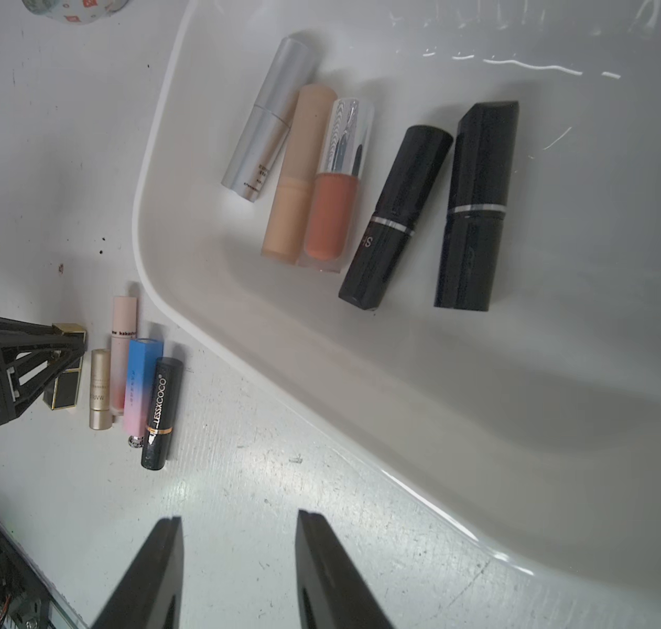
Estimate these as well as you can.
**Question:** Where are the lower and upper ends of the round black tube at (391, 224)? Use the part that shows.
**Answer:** (356, 306) and (433, 126)

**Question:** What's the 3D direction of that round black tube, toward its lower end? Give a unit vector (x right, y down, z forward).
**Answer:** [-0.38, 0.92, 0.13]

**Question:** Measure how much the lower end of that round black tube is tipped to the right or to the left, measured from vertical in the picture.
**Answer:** left by 23 degrees

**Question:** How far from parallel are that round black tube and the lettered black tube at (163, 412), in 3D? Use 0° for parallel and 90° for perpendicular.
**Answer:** 14 degrees

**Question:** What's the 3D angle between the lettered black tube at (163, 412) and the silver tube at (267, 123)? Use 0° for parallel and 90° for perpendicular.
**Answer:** 21 degrees

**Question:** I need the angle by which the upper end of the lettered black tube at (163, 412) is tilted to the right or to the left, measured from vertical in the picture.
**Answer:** right by 11 degrees

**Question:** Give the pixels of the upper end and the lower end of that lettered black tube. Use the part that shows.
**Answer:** (173, 358) and (151, 470)

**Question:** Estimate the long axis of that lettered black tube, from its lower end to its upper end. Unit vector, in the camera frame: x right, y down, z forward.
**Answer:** [0.22, -0.98, 0.04]

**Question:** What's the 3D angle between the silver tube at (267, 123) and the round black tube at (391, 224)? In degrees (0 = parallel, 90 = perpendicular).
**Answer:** 7 degrees

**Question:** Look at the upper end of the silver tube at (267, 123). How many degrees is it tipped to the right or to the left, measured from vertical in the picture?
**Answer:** right by 23 degrees

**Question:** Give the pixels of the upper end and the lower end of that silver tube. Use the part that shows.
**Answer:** (303, 37) and (237, 195)

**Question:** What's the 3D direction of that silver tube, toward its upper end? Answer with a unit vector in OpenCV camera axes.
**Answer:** [0.49, -0.86, -0.17]

